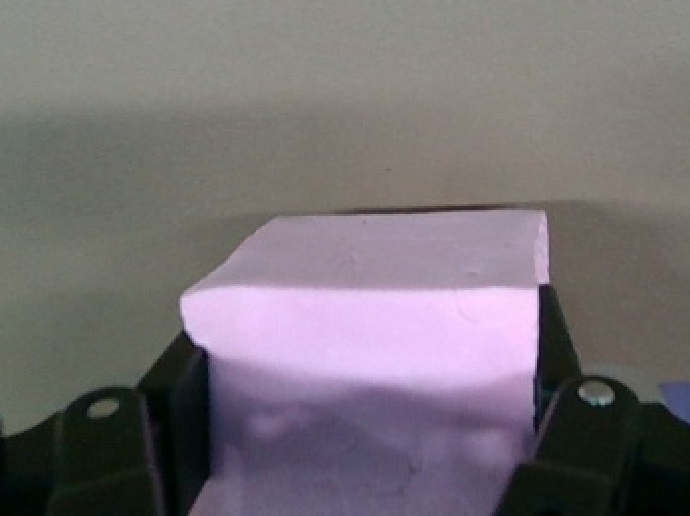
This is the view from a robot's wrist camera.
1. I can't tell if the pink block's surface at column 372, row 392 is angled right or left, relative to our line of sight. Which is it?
Left.
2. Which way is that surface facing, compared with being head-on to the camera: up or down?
Down.
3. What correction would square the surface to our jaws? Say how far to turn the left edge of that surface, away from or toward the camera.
Turn it toward the camera by 8°.
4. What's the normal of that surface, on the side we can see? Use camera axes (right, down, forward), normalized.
(-0.24, 0.26, -0.94)
